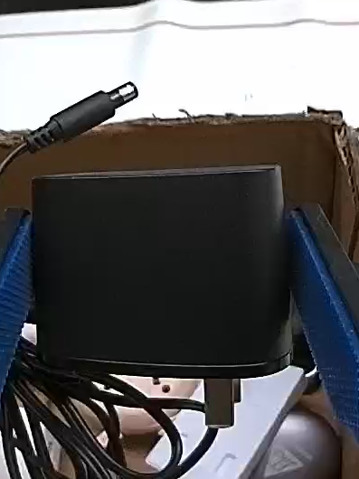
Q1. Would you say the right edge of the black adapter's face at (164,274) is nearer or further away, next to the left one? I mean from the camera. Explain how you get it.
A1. Normal (right, down, forward): (-0.15, 0.02, -0.99)
Result: nearer

